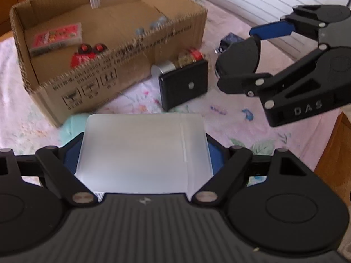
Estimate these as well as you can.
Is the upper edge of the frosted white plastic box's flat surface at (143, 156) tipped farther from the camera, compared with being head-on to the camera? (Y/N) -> Y
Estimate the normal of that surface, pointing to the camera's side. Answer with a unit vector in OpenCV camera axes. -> x=0.07, y=-0.50, z=-0.86
